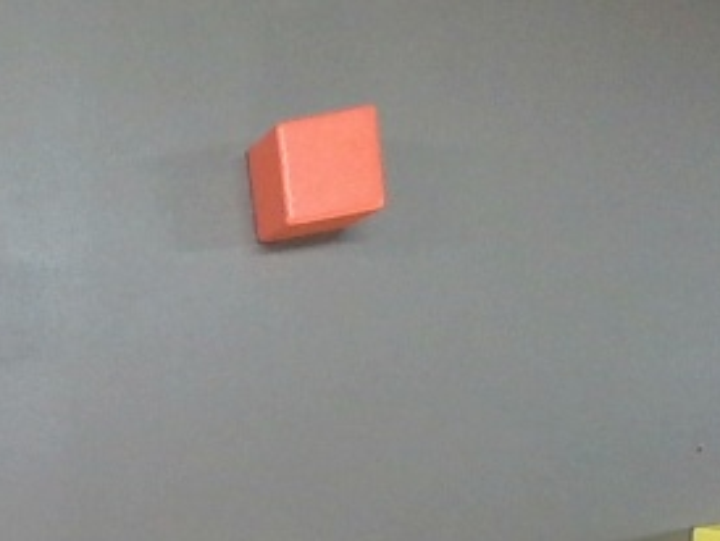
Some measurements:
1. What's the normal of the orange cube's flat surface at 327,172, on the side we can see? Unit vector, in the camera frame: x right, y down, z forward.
(0.33, -0.08, -0.94)
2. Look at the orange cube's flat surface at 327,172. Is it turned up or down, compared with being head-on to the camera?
Up.
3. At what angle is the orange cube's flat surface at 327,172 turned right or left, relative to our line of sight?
18 degrees right.
